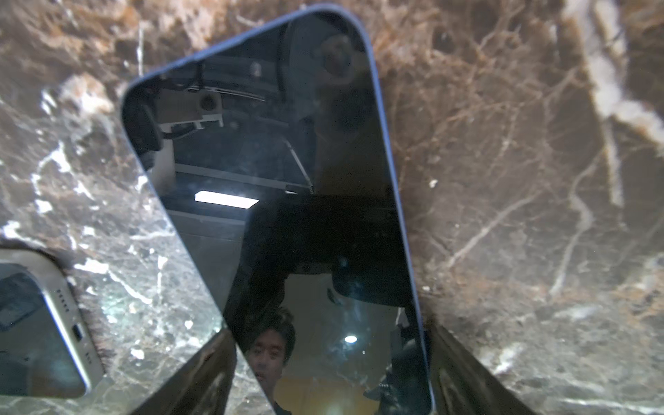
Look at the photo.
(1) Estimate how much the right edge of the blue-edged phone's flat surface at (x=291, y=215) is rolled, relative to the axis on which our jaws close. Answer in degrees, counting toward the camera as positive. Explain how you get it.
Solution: Normal (right, down, forward): [-0.05, 0.33, -0.94]
Line between the fingertips: [1.00, 0.00, 0.01]
Result: 3
